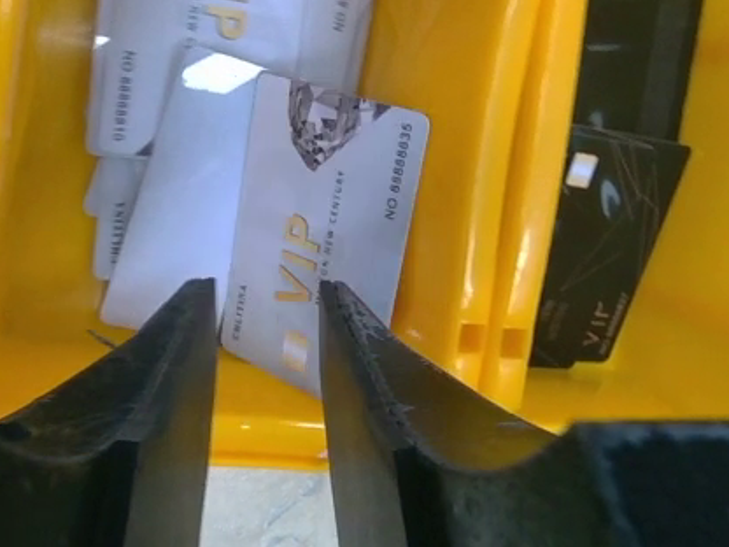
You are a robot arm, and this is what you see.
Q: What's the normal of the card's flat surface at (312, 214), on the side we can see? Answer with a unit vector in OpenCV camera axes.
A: x=-0.45, y=0.13, z=-0.88
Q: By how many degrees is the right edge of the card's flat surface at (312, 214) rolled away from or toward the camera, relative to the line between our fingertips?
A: Toward the camera by 33 deg
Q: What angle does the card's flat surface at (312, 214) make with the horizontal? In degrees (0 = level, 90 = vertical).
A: 51 deg
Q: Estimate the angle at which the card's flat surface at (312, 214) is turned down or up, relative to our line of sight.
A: Down by 4 deg
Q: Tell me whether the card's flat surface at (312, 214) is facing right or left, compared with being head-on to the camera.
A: Left
